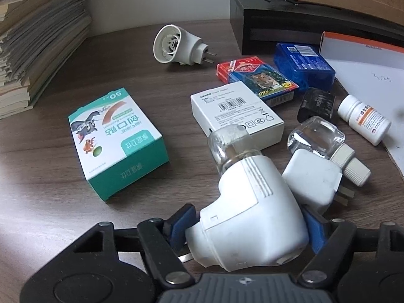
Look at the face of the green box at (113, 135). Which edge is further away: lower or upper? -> upper
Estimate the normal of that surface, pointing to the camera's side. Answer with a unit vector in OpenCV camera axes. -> (-0.08, -0.65, -0.76)
